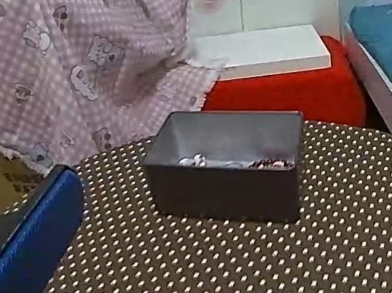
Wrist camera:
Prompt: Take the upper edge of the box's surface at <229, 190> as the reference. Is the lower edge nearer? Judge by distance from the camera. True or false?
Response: false

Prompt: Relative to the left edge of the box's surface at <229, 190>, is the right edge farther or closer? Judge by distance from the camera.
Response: closer

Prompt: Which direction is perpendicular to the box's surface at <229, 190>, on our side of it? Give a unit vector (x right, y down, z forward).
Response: x=-0.26, y=0.60, z=-0.76

